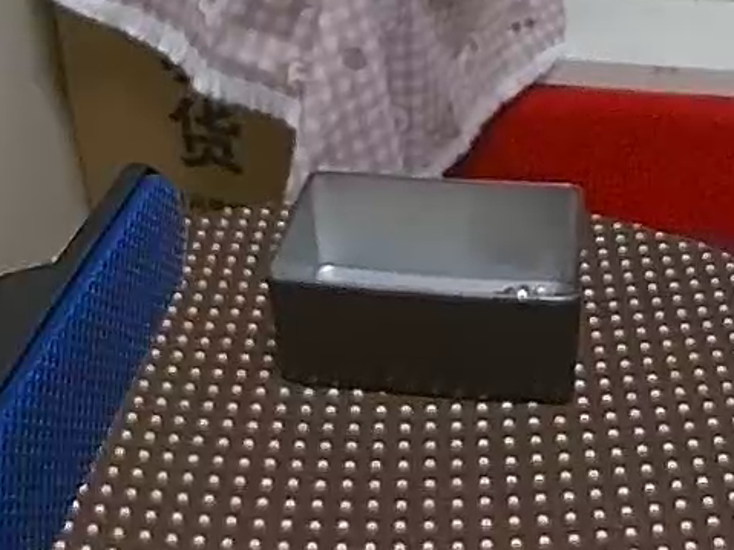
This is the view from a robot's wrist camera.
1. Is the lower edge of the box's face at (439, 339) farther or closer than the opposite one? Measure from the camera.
farther
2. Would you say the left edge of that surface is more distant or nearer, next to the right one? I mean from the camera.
more distant
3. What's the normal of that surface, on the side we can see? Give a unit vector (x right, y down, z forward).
(-0.18, 0.63, -0.76)
